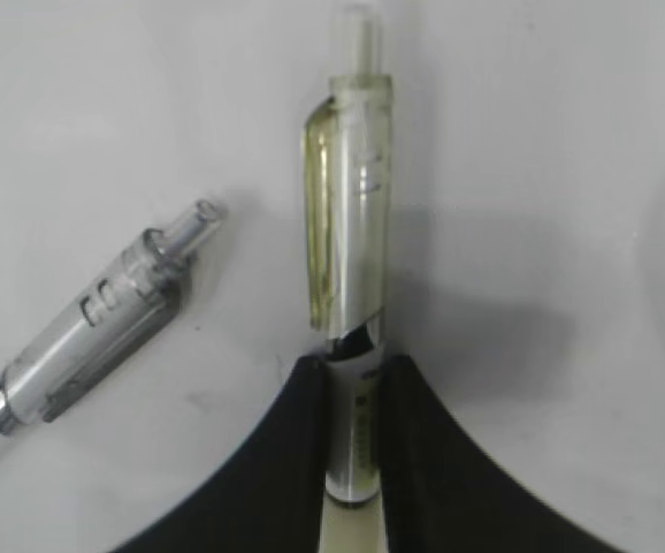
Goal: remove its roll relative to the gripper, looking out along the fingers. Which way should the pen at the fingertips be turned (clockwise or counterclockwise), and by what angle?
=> 0°.
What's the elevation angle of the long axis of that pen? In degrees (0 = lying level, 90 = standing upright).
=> 3°.
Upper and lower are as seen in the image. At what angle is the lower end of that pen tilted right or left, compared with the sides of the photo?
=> 0°.
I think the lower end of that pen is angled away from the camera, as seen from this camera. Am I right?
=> Yes.
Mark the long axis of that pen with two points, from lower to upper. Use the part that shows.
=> <353, 505> and <349, 5>
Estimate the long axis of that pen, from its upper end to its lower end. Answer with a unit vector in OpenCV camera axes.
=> (0.02, 0.96, 0.29)
